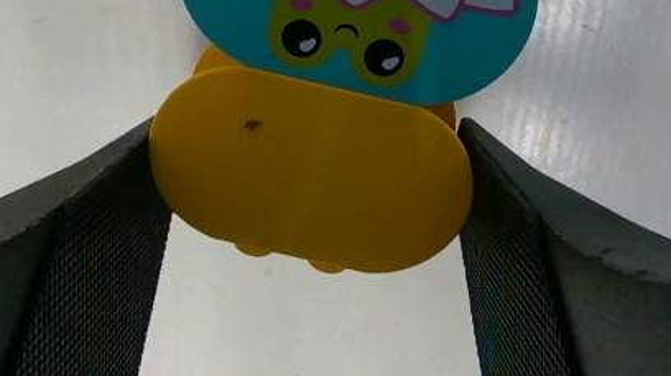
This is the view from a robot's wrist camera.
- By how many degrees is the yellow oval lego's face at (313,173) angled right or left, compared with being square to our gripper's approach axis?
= 4° left.
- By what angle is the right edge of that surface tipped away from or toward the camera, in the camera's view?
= 7° toward.
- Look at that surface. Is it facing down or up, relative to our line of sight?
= Down.
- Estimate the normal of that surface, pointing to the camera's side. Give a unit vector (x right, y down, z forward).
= [-0.08, 0.51, -0.86]
